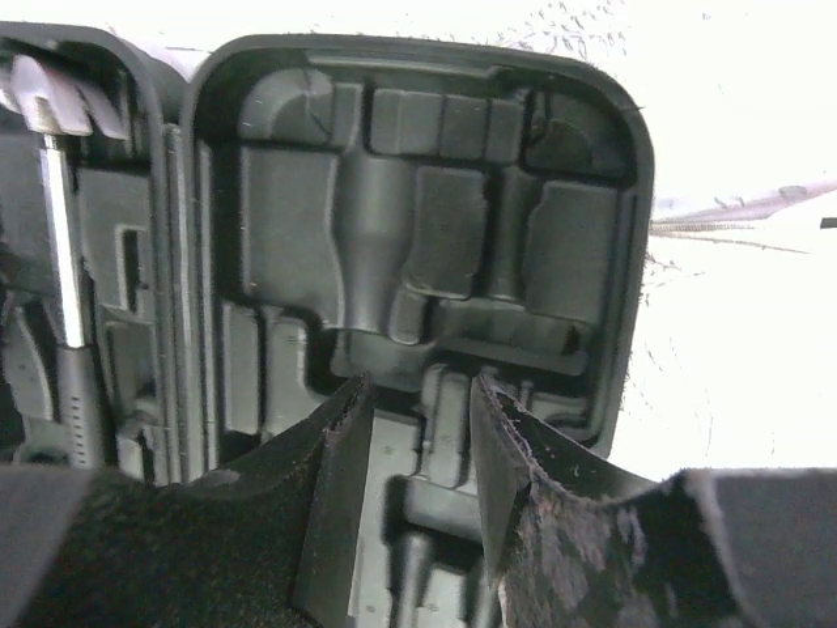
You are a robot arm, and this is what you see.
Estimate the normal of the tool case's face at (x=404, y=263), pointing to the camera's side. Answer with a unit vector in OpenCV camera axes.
(-0.39, 0.21, -0.90)
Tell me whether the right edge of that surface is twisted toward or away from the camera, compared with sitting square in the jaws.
Toward.
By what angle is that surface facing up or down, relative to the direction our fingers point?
Up by 36 degrees.
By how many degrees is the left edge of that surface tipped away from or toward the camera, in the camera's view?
Away by 25 degrees.
